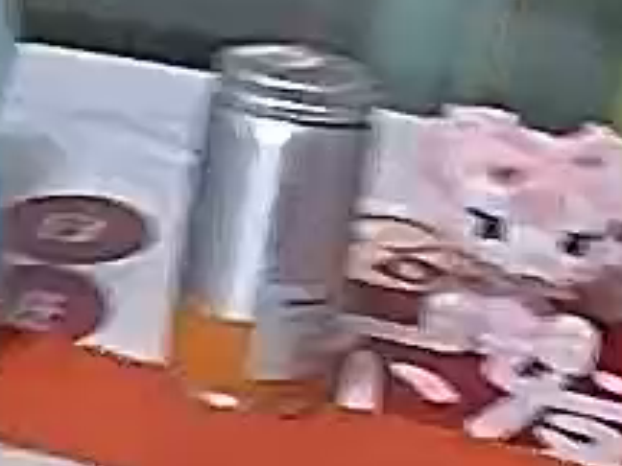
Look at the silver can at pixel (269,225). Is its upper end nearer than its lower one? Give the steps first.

Ends: upper (292,44); lower (246,406)
Axis, lower to upper (right, down, forward): [0.13, -0.95, -0.29]
Result: Yes

